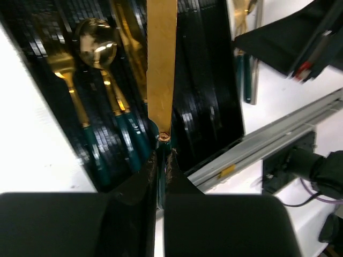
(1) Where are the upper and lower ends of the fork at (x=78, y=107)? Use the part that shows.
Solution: (x=42, y=13) and (x=108, y=185)
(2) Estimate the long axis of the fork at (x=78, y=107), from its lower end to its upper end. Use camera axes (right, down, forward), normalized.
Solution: [-0.22, -0.91, -0.34]
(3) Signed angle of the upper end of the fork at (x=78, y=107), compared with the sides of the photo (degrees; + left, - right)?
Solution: 21
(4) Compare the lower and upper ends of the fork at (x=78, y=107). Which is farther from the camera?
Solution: The lower end
